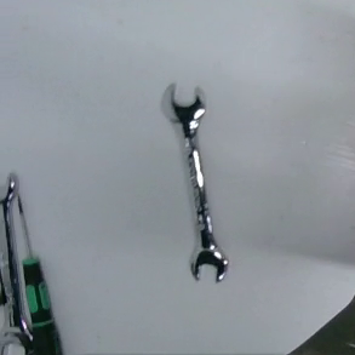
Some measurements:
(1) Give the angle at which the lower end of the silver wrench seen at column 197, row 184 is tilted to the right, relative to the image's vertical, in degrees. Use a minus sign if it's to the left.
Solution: 8
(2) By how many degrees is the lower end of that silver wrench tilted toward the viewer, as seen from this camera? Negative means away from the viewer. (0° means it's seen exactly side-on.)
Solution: -2
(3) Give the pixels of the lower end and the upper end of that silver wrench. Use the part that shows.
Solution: column 211, row 283 and column 183, row 83
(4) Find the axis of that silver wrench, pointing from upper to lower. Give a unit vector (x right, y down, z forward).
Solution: x=0.12, y=0.99, z=0.02
